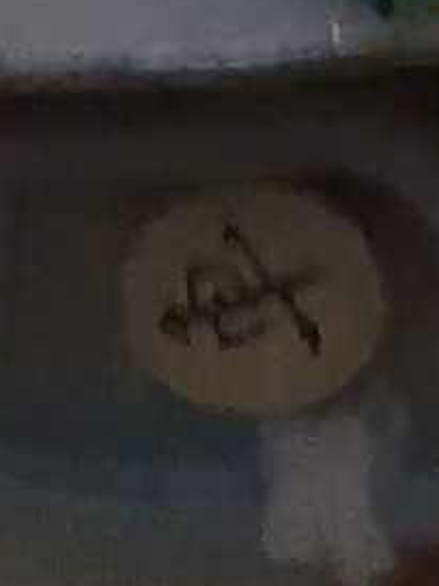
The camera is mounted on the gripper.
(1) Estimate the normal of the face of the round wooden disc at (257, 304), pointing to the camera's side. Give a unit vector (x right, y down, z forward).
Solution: x=0.01, y=0.12, z=-0.99
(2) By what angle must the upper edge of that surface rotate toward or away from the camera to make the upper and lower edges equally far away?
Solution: turn it away from the camera by 7 degrees
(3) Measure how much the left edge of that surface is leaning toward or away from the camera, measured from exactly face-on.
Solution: toward the camera by 2 degrees
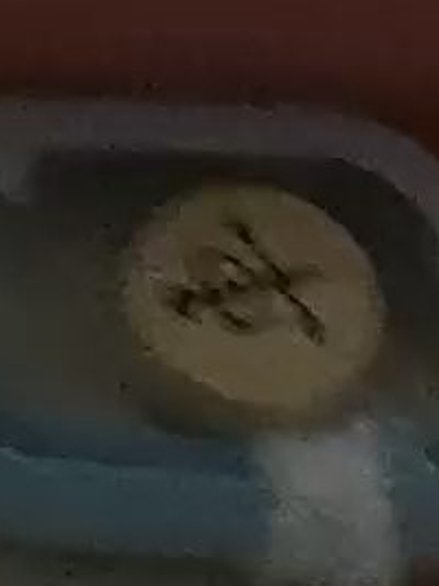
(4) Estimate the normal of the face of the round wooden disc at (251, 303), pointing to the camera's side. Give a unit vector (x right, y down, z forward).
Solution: x=0.18, y=-0.43, z=-0.89
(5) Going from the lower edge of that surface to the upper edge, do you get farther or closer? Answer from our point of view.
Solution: farther
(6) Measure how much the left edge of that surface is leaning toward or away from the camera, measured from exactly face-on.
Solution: toward the camera by 13 degrees
